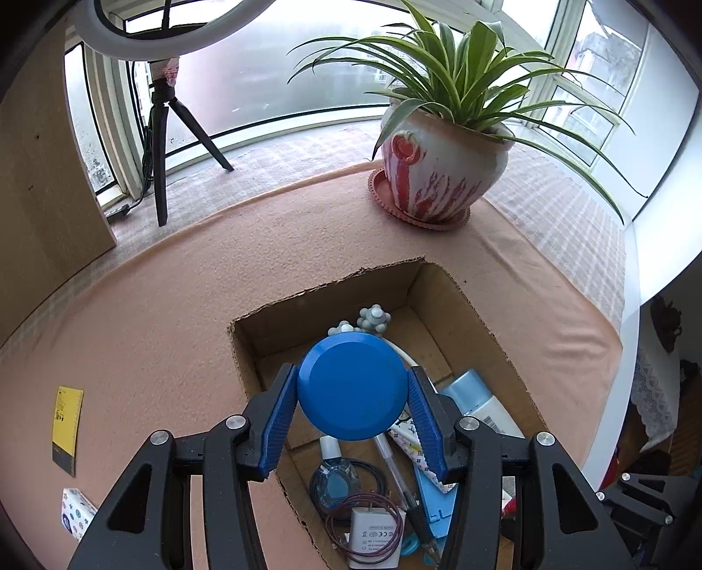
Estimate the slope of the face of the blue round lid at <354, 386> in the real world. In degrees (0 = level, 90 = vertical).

16°

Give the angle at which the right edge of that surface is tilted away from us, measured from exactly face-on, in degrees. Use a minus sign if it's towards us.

4

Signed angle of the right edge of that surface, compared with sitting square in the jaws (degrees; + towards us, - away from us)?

-3

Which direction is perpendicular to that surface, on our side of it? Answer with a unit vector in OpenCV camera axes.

(0.06, -0.34, -0.94)

